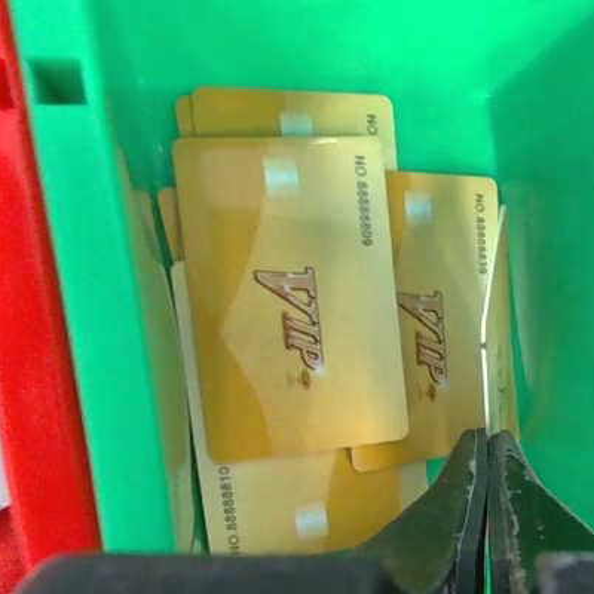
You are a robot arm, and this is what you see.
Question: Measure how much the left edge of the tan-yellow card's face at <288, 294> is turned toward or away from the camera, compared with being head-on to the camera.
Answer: 3 degrees toward.

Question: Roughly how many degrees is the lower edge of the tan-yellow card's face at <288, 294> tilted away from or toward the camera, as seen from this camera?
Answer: 3 degrees toward.

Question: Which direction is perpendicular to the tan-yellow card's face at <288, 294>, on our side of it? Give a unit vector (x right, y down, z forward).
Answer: (0.07, -0.05, -1.00)

